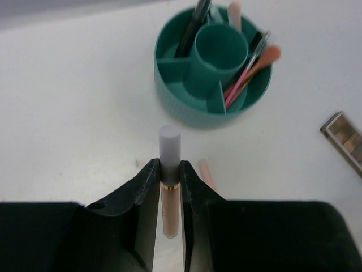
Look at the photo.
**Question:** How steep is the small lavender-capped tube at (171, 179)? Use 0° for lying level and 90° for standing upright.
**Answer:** 41°.

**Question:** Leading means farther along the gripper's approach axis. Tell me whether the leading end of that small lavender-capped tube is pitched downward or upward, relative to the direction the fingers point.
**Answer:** Upward.

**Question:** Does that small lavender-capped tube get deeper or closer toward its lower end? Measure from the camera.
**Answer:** Deeper.

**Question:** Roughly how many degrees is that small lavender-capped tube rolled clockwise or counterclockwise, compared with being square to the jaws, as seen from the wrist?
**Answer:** 0°.

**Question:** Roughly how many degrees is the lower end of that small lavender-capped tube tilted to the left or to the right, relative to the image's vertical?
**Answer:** 1° to the right.

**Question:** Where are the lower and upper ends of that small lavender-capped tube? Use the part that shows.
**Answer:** (171, 237) and (170, 125)

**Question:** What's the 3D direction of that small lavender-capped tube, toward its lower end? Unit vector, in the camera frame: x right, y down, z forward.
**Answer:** x=-0.01, y=0.86, z=0.51

